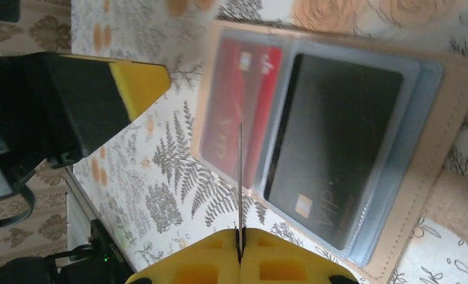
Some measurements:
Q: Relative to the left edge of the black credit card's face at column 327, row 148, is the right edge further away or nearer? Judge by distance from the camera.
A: Nearer.
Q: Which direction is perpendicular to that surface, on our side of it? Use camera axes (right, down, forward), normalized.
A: [-0.73, 0.09, -0.68]
